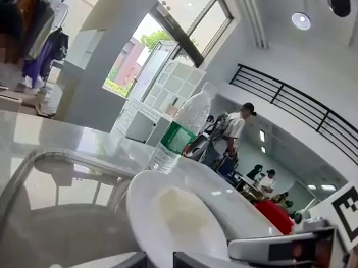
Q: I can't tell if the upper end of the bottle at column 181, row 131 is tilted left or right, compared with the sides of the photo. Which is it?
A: right
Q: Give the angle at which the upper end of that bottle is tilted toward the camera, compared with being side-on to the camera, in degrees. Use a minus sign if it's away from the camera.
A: -3
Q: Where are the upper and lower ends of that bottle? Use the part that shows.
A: column 213, row 86 and column 152, row 173
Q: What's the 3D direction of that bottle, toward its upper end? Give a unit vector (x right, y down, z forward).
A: (0.57, -0.82, 0.03)
